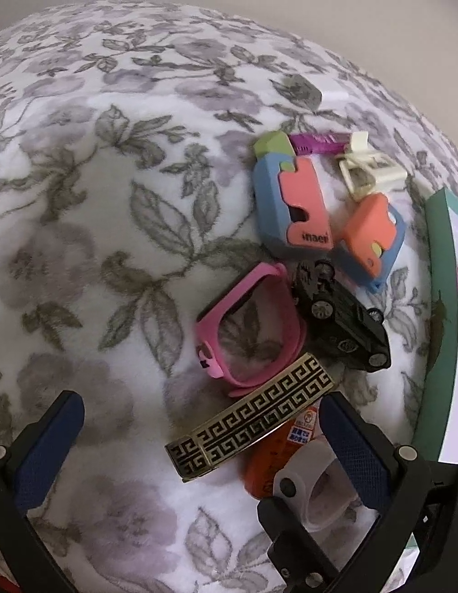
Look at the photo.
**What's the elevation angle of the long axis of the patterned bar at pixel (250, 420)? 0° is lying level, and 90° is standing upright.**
12°.

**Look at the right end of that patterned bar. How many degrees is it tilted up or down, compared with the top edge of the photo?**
Up by 35°.

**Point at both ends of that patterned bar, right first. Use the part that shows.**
(322, 365) and (174, 468)

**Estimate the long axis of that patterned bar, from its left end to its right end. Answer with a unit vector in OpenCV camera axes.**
x=0.80, y=-0.59, z=0.12

